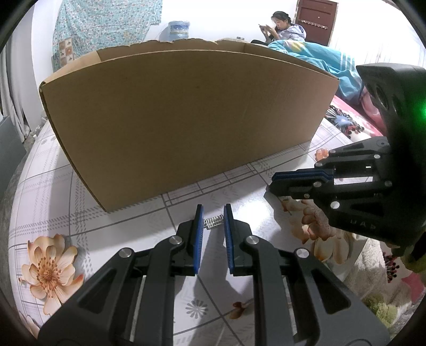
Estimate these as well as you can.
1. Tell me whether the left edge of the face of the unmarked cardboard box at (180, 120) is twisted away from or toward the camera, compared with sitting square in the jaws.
toward
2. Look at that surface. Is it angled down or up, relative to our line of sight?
down
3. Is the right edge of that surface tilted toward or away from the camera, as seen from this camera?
away
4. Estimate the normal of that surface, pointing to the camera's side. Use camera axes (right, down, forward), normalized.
x=0.47, y=0.73, z=-0.50
